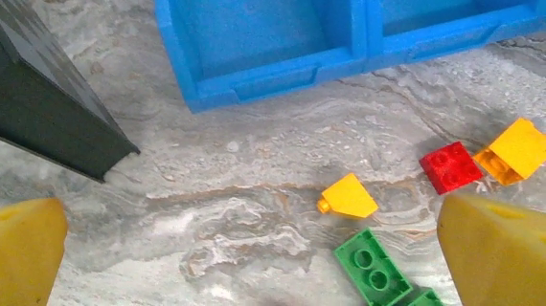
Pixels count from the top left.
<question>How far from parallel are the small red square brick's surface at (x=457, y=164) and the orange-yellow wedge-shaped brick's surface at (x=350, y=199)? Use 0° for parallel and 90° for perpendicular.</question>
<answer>1 degree.</answer>
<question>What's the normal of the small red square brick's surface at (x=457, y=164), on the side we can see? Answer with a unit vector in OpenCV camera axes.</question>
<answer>x=-0.07, y=-0.21, z=-0.98</answer>
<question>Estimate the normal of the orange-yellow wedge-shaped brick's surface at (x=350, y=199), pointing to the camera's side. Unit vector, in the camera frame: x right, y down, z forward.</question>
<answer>x=-0.08, y=-0.23, z=-0.97</answer>
